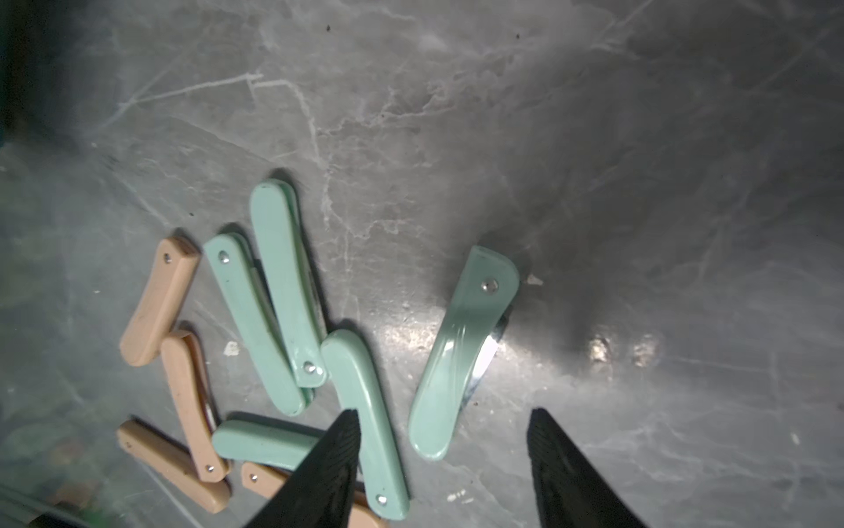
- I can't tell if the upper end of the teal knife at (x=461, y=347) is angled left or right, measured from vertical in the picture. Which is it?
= right
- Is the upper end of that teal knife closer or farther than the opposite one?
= closer
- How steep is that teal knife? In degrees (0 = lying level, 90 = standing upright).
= 3°
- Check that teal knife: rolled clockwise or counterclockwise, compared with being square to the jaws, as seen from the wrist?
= clockwise
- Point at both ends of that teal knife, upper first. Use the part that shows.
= (x=498, y=252) and (x=419, y=455)
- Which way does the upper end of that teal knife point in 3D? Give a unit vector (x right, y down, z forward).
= [0.32, -0.91, -0.28]
